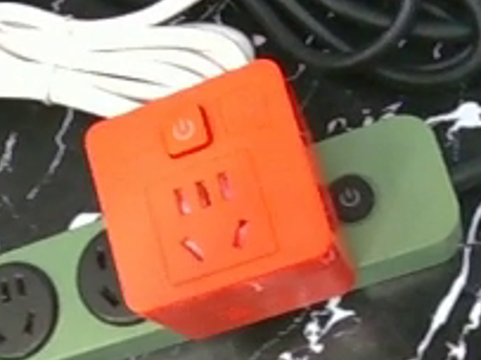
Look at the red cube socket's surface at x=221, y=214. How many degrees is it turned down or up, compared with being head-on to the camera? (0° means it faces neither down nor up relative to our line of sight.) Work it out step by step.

Normal (right, down, forward): x=-0.22, y=-0.27, z=-0.94
Result: 14 degrees up.

